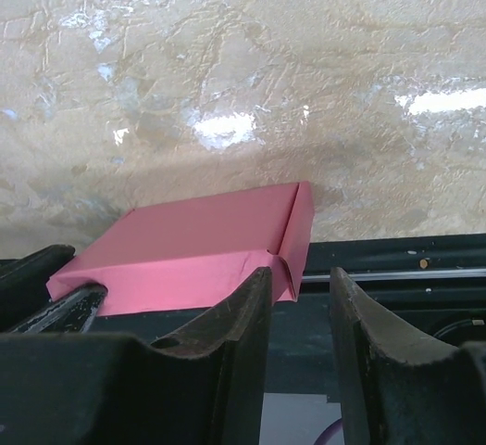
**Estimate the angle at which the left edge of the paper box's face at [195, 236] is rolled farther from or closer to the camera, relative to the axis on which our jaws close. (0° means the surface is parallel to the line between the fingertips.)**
12 degrees farther

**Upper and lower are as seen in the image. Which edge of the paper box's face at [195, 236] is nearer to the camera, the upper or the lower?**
lower

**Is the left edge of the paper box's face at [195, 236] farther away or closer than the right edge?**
farther away

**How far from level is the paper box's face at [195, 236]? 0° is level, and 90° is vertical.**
87 degrees

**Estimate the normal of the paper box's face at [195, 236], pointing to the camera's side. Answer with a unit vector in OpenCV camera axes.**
x=-0.28, y=-0.87, z=-0.40

